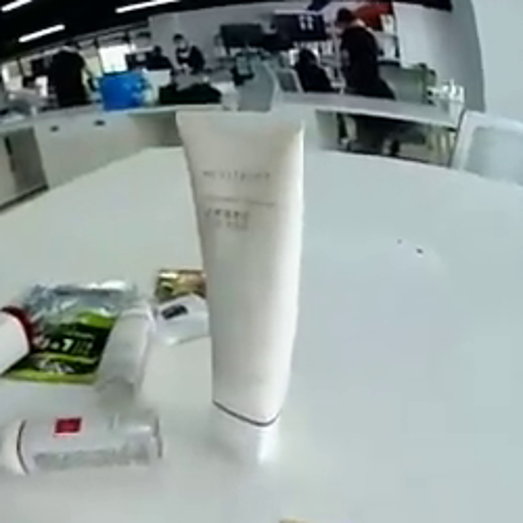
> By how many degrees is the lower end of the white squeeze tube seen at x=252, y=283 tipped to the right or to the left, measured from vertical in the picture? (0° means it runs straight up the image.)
to the right by 1 deg
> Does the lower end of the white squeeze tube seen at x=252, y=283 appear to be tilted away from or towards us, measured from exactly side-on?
away from us
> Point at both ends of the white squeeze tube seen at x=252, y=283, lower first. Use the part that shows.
x=243, y=458 and x=239, y=109
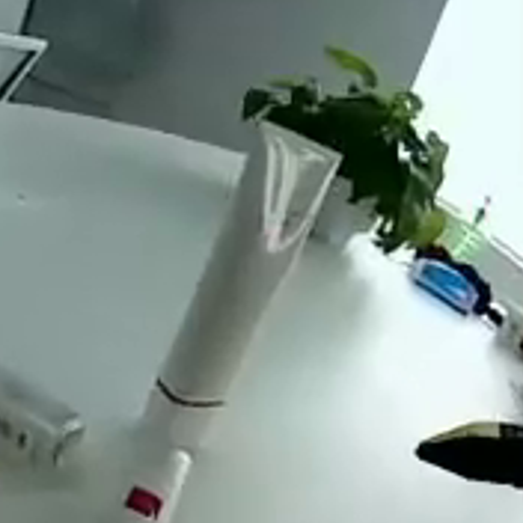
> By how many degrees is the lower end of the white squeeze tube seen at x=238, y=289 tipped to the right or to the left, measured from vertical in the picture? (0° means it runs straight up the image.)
to the left by 26 deg
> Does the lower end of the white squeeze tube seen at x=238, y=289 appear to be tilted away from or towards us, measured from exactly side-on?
away from us
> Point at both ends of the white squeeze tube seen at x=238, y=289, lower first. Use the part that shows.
x=162, y=440 and x=306, y=139
